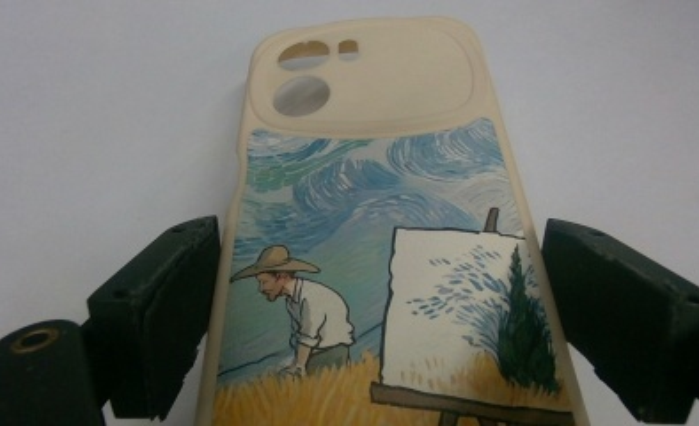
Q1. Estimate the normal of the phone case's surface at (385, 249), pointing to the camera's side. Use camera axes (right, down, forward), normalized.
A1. [-0.02, -0.51, -0.86]

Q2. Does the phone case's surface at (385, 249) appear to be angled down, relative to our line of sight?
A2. no

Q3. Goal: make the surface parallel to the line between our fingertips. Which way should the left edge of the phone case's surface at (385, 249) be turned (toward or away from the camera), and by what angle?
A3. turn it toward the camera by 1°

